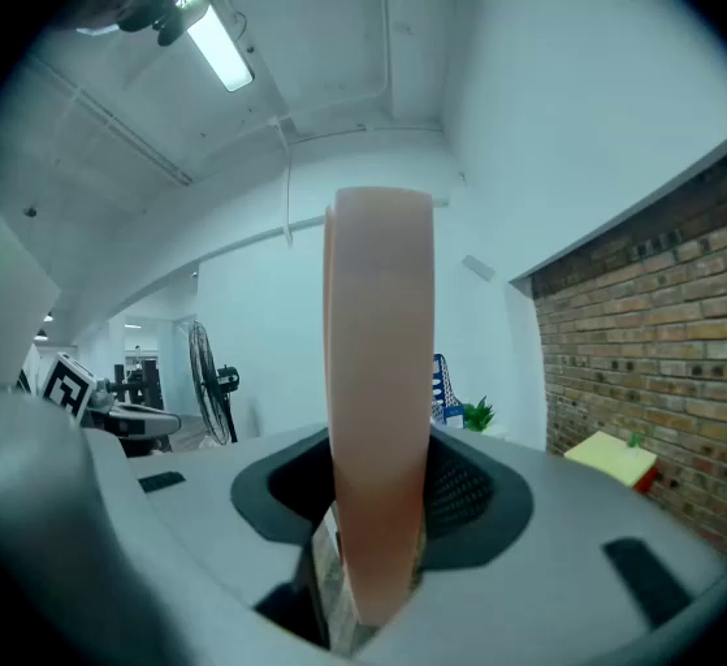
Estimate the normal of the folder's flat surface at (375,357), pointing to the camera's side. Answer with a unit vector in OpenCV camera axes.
[-0.01, 0.04, -1.00]
